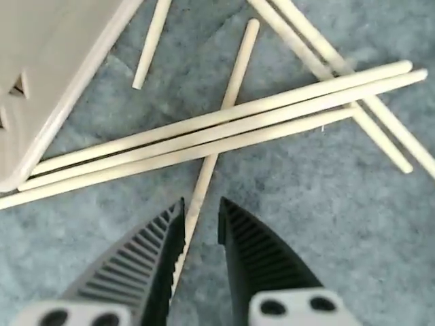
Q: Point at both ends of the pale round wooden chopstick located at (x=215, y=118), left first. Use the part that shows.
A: (x=29, y=169) and (x=411, y=63)
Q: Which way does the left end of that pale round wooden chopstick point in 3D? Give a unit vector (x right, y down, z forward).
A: [-0.96, 0.24, 0.16]
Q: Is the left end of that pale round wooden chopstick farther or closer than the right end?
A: farther
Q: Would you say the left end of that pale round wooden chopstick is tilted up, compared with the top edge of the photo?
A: no
